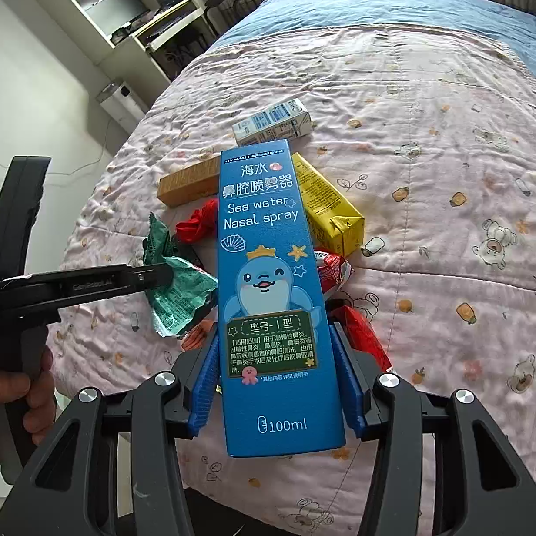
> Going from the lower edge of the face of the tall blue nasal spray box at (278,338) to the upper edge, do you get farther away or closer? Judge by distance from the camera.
farther away
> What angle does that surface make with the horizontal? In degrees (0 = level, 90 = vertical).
14 degrees
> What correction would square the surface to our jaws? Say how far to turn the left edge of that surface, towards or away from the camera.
turn it towards the camera by 7 degrees
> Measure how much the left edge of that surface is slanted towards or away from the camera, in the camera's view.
away by 6 degrees
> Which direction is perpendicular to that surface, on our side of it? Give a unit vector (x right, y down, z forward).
(-0.14, -0.49, -0.86)
